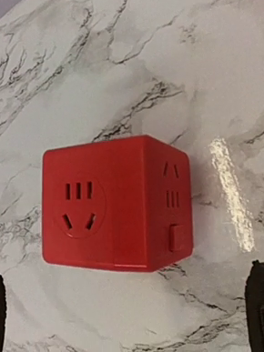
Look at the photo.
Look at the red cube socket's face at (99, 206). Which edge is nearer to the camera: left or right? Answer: right
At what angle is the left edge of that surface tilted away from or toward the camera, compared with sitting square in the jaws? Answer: away by 30 degrees
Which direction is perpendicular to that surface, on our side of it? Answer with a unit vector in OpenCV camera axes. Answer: x=-0.46, y=-0.10, z=-0.88
